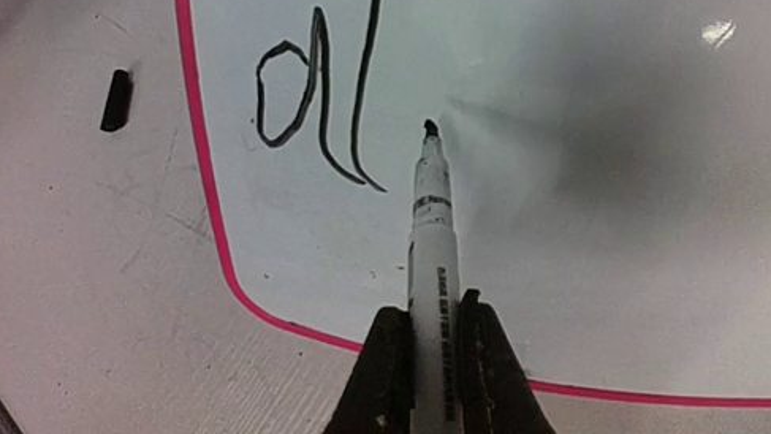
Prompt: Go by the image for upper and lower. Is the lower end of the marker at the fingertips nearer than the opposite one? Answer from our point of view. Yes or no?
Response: Yes

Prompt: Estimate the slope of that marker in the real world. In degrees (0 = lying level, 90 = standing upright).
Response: 31 deg

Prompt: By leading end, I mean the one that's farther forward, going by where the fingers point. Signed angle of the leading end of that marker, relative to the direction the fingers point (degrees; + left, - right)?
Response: 0

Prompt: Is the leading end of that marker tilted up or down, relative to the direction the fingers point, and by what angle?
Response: 0 deg

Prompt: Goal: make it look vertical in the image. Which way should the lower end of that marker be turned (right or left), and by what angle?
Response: Turn it left by 1 deg

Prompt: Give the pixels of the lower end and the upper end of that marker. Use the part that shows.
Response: [438, 433] and [431, 121]

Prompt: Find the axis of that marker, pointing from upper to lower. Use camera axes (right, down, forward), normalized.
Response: [-0.06, 0.69, -0.73]

